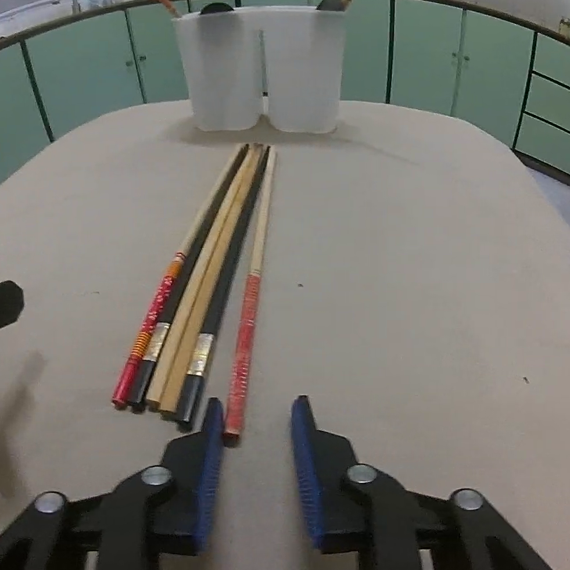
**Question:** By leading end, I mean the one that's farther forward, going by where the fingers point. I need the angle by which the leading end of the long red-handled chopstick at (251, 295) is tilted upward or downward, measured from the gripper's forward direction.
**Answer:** 34° up

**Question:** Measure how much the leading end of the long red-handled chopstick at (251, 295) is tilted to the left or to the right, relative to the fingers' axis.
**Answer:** 6° right

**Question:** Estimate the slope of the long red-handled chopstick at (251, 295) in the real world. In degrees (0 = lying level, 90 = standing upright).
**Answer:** 1°

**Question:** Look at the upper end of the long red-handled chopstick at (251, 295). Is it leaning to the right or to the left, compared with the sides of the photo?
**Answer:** right

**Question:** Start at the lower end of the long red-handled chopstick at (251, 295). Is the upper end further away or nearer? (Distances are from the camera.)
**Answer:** further away

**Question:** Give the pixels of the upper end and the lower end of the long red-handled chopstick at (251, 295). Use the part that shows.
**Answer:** (273, 147) and (230, 444)

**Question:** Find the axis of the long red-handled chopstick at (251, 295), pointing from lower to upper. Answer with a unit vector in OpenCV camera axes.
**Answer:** (0.04, -0.69, 0.72)

